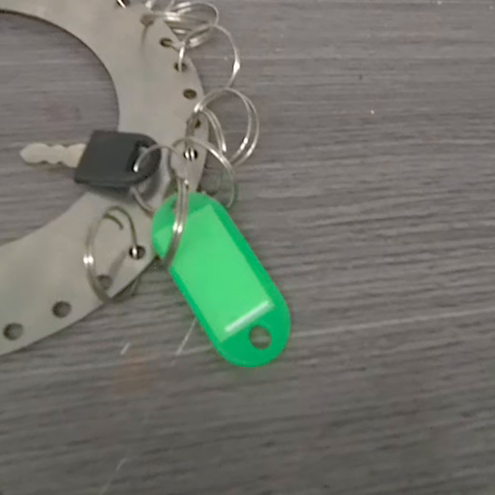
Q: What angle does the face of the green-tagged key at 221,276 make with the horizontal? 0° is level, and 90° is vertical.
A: 16 degrees.
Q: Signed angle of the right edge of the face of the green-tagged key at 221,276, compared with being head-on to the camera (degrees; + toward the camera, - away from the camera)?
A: 11
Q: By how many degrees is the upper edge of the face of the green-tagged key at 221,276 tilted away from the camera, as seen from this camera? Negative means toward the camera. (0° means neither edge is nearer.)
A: 21
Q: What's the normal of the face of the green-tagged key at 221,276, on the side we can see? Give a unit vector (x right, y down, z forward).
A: (-0.14, -0.39, -0.91)
